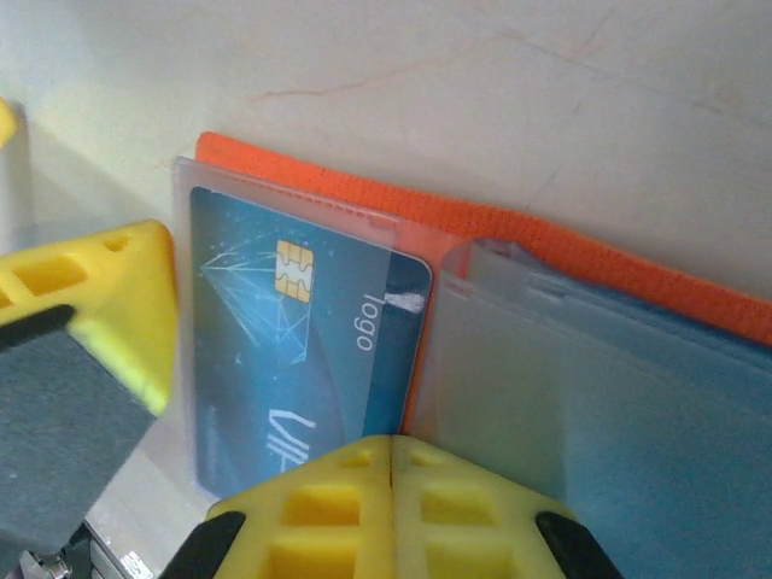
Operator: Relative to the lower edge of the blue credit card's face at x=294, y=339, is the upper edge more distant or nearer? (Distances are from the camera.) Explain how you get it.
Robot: Normal (right, down, forward): [-0.51, 0.28, -0.81]
Result: Nearer
